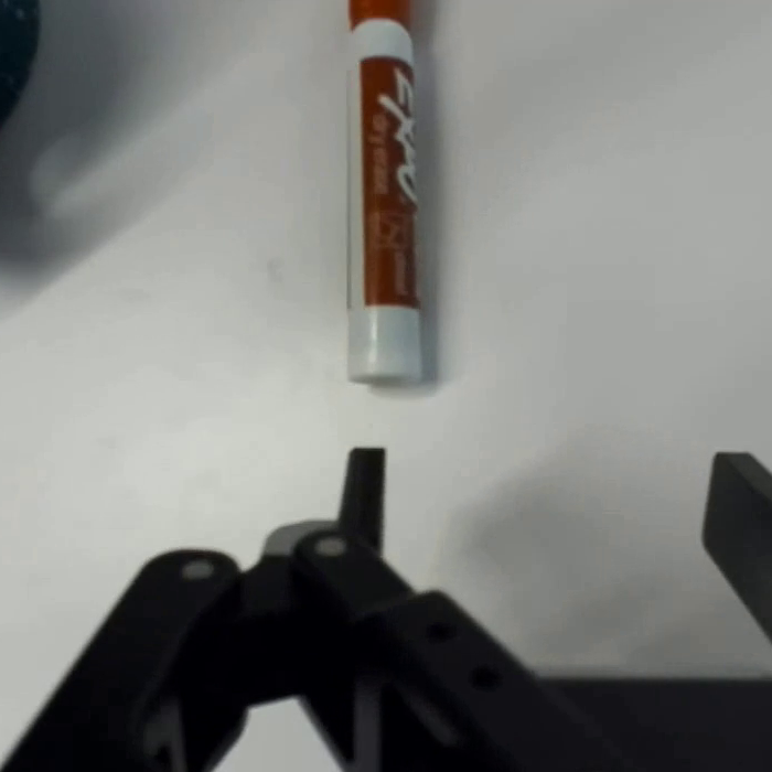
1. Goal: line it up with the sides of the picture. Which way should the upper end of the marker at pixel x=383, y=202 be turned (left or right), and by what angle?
0°
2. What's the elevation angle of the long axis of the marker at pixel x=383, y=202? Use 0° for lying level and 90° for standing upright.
0°
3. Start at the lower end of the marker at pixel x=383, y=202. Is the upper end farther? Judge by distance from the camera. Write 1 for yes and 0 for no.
1
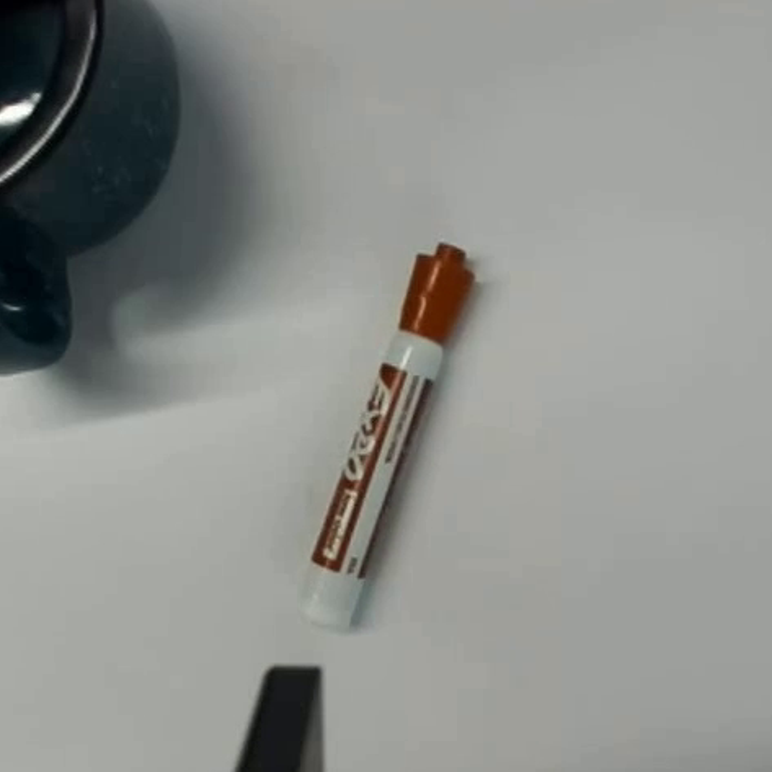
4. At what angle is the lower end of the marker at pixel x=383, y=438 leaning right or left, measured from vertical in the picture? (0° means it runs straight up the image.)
left by 21°
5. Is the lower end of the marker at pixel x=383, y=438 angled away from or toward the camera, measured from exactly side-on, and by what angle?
away by 3°
